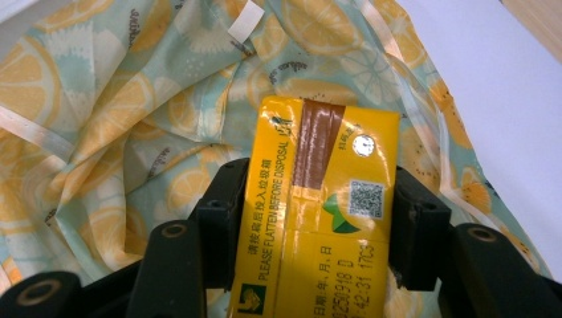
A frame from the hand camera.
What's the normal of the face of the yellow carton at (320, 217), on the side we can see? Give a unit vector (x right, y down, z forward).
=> (0.05, -0.18, -0.98)
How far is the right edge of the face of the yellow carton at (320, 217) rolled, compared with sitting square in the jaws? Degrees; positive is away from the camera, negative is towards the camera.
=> 2
